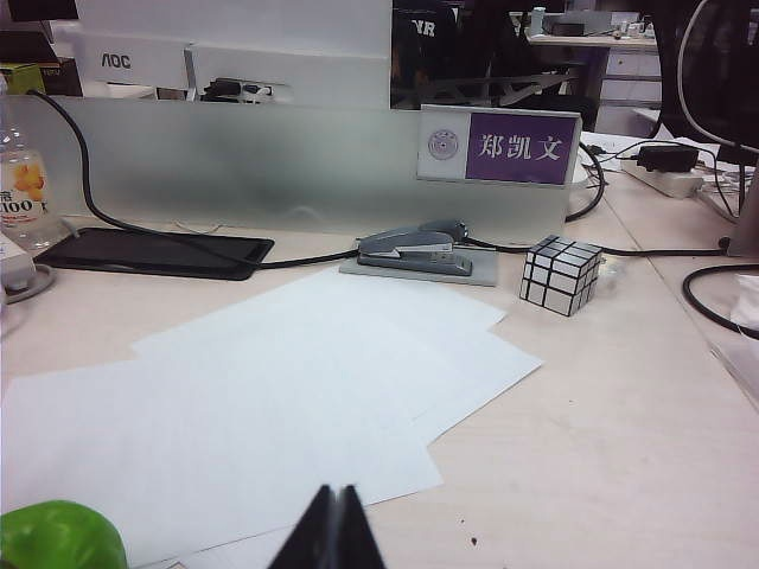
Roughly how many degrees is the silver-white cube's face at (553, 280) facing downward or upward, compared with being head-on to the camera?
20° down

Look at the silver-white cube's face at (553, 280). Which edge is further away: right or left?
Left

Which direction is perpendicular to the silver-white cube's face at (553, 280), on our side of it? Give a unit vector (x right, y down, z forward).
[-0.67, 0.31, -0.67]

